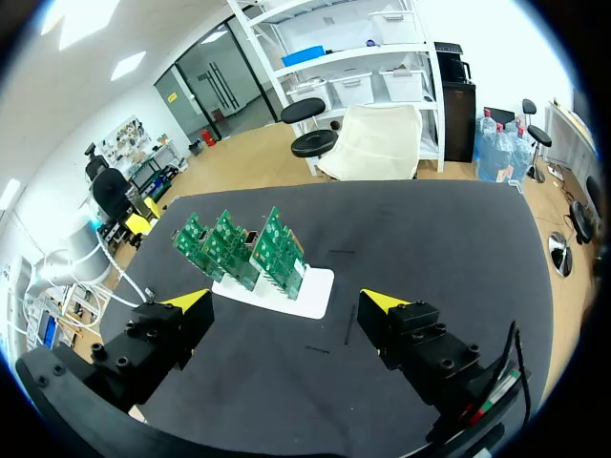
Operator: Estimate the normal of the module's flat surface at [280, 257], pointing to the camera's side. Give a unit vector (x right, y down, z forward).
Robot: [0.91, 0.03, -0.42]
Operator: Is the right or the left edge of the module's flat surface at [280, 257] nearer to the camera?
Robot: The left edge.
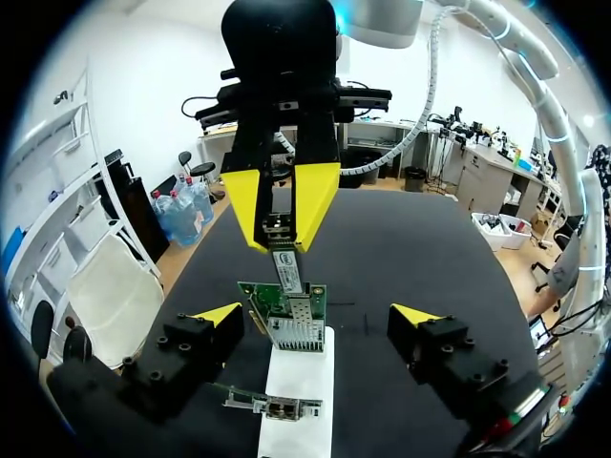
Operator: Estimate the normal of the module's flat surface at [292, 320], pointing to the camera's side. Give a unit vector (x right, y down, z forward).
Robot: [-0.07, 0.59, -0.81]
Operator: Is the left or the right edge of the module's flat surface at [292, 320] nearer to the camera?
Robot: The right edge.
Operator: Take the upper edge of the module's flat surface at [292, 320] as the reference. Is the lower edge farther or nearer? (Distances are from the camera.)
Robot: Farther.
